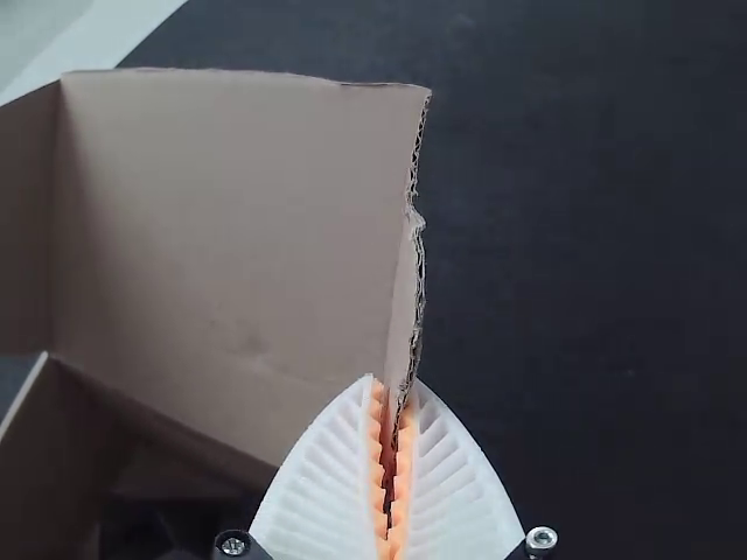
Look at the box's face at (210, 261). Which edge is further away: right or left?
left
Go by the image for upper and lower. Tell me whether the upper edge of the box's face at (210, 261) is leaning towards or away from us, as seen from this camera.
towards
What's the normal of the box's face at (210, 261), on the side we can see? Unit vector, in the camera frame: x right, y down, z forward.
(-0.39, 0.21, -0.90)
